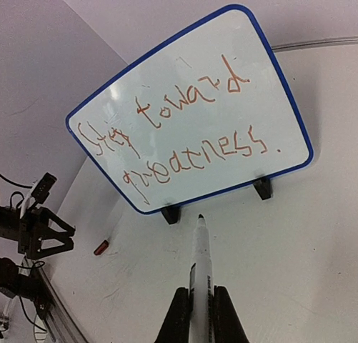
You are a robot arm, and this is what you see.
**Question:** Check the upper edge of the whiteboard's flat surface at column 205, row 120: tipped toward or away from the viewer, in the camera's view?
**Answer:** Toward

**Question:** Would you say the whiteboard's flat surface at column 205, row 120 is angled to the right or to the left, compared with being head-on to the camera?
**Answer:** Left

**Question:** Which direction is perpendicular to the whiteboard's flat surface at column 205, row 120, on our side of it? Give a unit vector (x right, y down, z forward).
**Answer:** x=-0.27, y=0.60, z=-0.76

